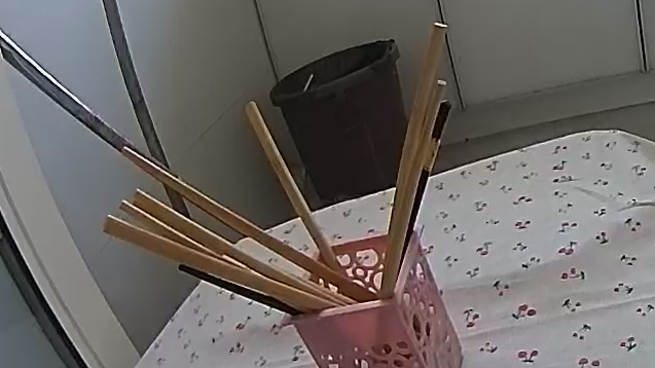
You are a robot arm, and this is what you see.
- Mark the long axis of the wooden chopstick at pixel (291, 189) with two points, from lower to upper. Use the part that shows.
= (339, 273) and (247, 102)
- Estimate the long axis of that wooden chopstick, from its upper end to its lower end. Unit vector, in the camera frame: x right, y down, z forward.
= x=0.50, y=0.82, z=-0.28
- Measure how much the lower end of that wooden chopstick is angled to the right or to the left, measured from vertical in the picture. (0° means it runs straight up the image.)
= 28° right.
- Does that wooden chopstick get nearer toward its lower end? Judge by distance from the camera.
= Yes.
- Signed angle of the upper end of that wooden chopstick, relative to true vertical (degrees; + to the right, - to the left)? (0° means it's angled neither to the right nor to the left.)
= -7
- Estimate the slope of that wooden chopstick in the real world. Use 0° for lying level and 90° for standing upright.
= 52°.
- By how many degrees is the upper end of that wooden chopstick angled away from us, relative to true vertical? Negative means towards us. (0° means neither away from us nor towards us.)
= 38
